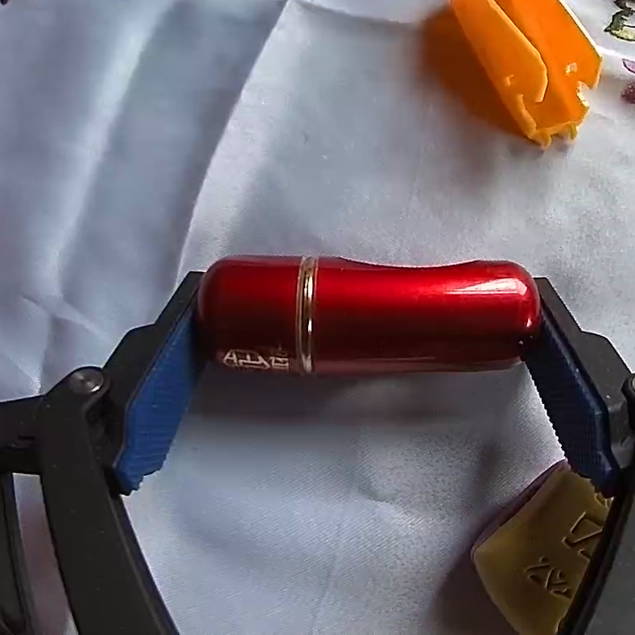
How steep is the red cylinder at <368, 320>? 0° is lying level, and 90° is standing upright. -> 1°.
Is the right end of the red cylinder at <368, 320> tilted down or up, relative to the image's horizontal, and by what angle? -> 0°.
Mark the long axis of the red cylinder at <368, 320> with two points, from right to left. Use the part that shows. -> <540, 313> and <197, 314>
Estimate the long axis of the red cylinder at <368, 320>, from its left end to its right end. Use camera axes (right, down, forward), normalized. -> x=1.00, y=0.02, z=-0.08
